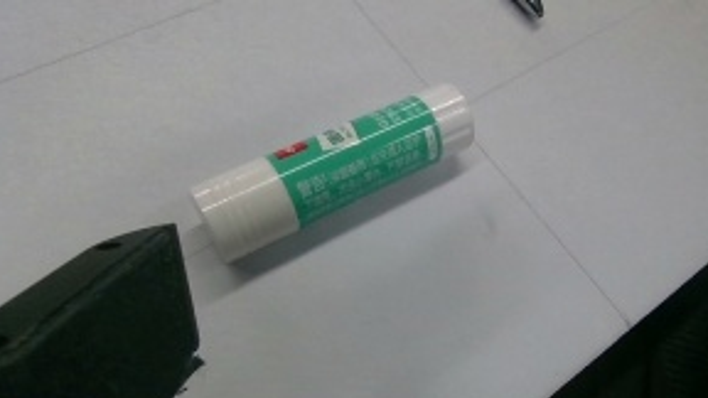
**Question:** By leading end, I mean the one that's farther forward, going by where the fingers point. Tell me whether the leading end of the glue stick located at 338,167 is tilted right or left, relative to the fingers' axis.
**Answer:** right

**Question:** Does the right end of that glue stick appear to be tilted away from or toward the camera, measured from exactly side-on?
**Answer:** away from the camera

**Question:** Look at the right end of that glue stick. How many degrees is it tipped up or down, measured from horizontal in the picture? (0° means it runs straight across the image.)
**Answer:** up by 25°

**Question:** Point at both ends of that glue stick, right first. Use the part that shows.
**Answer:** 467,107 and 206,229

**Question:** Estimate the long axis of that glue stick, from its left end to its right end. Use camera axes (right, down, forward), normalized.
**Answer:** (0.86, -0.43, 0.27)

